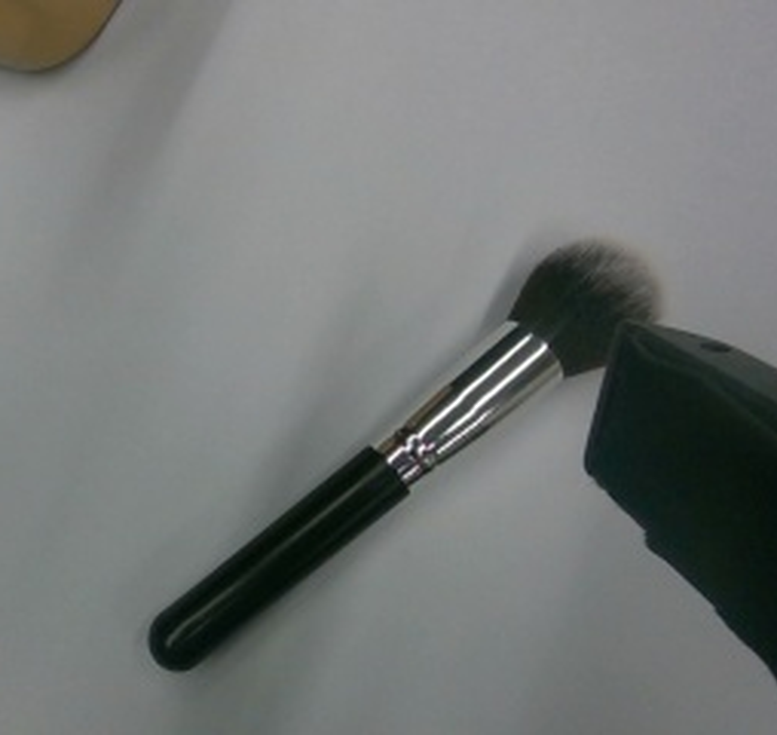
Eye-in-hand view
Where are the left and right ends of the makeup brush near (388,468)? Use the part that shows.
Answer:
(152,654) and (643,264)
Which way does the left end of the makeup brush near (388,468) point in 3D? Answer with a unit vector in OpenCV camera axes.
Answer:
x=-0.76, y=0.63, z=-0.14
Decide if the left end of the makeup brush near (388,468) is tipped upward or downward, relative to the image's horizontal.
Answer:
down
